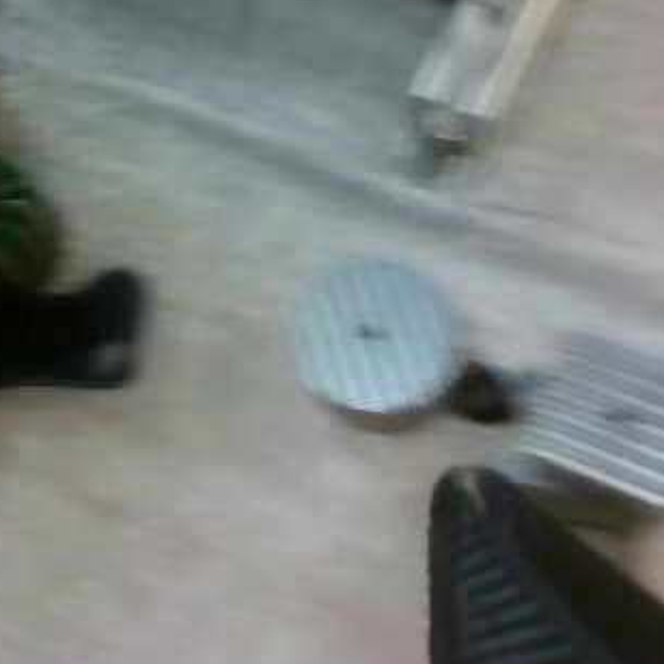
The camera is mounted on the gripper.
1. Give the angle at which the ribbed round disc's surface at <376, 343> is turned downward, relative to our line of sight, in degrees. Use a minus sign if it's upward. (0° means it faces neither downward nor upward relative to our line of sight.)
-19
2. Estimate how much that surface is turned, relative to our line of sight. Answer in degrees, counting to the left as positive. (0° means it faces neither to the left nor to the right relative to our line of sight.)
6
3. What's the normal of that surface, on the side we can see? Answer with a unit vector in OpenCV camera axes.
[-0.13, -0.33, -0.94]
